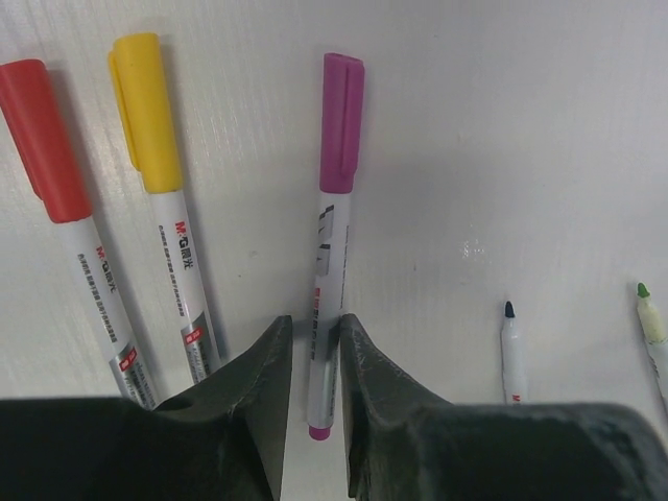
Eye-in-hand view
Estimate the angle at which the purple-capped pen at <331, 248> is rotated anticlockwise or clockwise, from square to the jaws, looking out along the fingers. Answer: 5° clockwise
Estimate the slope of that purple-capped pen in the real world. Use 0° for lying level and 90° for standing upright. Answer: 0°
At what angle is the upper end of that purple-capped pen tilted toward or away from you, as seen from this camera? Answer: 22° toward me
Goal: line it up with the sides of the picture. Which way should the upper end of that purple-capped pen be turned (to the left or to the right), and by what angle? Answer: Turn it 4° to the left
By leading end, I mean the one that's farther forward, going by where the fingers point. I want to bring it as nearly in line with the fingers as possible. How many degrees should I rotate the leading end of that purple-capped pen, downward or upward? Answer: Turn it 61° downward
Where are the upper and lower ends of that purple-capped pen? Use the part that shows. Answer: <346, 54> and <317, 439>
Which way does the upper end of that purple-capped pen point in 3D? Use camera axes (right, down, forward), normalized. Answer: (0.07, -0.95, -0.31)
